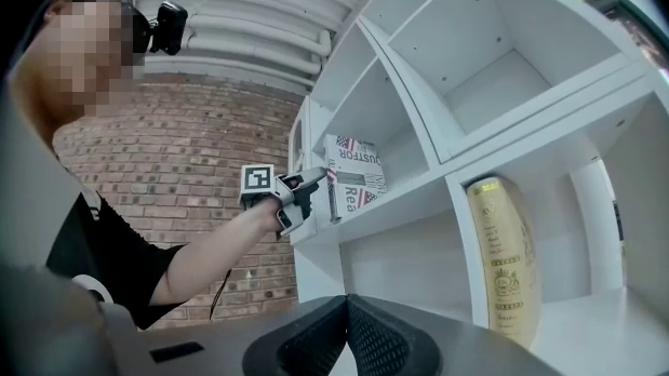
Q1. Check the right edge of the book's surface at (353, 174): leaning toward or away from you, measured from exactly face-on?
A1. Away

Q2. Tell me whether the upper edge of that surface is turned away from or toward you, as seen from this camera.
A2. Away

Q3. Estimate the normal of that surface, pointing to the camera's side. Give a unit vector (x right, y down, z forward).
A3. (0.32, -0.44, -0.84)

